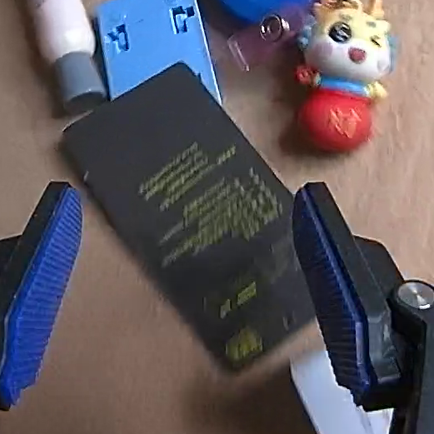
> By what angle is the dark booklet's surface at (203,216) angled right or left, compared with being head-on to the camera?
13 degrees left.
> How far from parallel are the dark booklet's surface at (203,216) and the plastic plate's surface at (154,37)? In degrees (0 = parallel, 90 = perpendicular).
1 degree.
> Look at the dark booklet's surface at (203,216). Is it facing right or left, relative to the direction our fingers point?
Left.
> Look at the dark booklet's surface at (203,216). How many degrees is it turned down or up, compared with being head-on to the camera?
1 degree up.
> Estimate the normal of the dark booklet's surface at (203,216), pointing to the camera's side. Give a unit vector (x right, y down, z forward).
x=-0.20, y=-0.02, z=-0.98
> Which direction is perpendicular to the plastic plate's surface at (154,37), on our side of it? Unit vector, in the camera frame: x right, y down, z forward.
x=-0.20, y=-0.04, z=-0.98
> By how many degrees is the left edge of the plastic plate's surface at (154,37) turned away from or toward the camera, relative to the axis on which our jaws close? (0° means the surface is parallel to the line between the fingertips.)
15 degrees away.
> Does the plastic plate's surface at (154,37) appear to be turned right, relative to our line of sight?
No.
